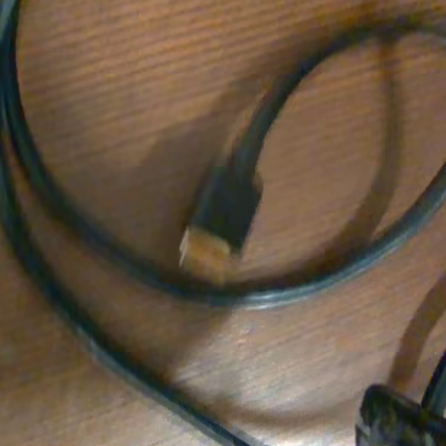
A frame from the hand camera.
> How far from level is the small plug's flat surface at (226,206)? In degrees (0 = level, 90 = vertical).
16 deg
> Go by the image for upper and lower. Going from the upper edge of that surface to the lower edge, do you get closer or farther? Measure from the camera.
closer
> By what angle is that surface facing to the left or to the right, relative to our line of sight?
15 deg right
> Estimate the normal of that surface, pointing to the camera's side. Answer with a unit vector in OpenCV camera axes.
[0.23, -0.34, -0.91]
